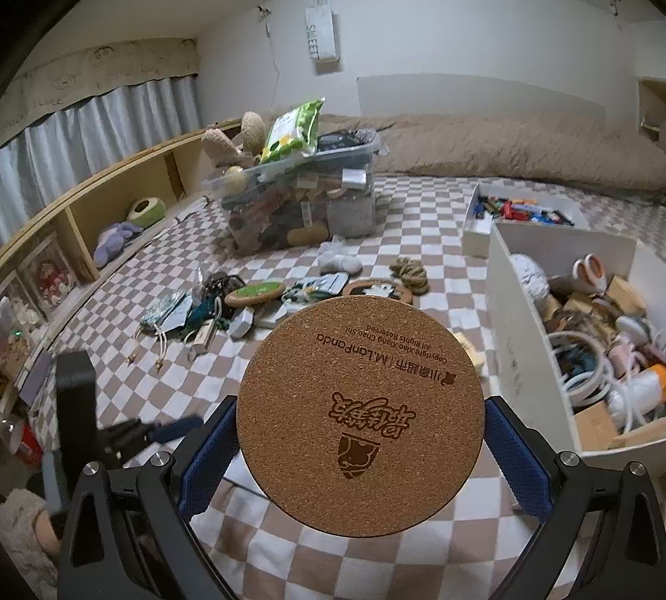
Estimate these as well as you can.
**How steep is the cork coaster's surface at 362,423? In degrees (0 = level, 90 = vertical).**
32 deg

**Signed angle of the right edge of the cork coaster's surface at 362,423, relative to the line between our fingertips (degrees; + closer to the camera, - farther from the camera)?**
-4

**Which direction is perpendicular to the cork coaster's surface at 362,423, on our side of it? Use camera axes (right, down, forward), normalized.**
(-0.04, -0.40, -0.92)

